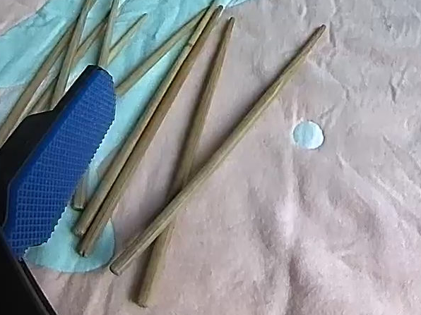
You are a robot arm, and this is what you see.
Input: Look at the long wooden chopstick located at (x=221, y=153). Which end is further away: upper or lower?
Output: upper
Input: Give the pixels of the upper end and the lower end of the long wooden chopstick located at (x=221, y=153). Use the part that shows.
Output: (x=324, y=25) and (x=113, y=272)
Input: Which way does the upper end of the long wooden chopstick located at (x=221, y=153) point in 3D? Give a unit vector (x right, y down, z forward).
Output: (0.59, -0.71, 0.39)
